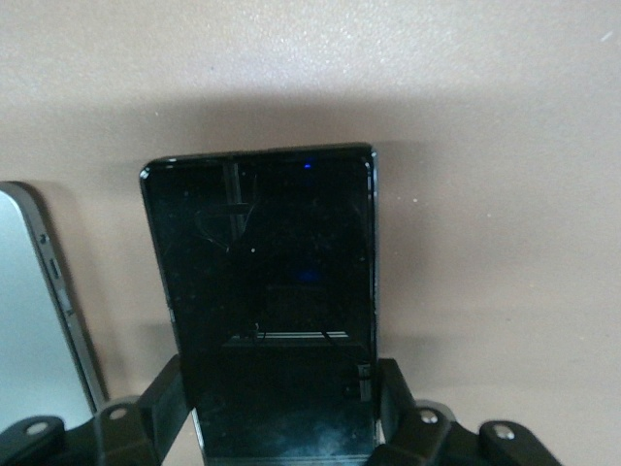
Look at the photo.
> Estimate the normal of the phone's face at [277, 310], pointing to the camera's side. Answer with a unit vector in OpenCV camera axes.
x=-0.03, y=0.31, z=-0.95
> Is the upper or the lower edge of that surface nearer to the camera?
upper
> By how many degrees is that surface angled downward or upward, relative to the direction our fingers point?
12° down
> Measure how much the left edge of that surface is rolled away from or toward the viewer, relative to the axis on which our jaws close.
2° away
